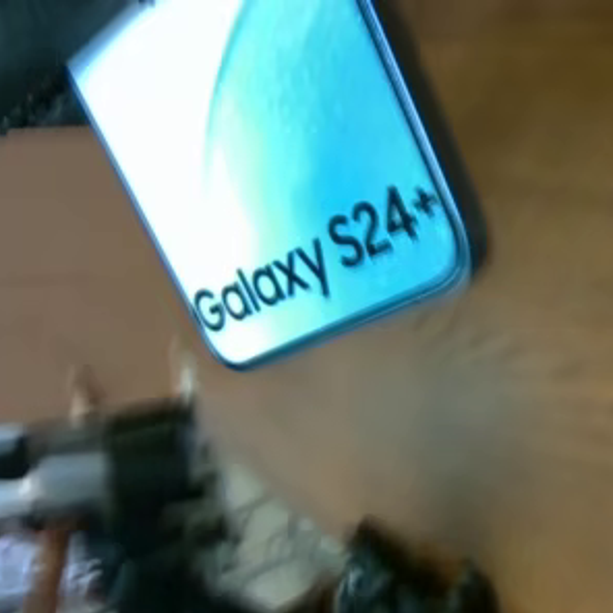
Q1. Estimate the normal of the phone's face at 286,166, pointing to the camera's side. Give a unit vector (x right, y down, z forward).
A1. (-0.69, 0.30, -0.65)

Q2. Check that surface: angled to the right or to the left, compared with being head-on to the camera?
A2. left

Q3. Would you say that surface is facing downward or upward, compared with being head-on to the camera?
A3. down

